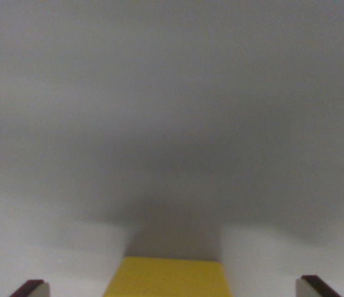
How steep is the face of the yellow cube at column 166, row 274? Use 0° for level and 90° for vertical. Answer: 90 degrees
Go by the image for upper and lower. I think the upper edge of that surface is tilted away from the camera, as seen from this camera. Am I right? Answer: Yep
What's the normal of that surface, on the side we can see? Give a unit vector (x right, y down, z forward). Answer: x=0.07, y=-1.00, z=-0.03
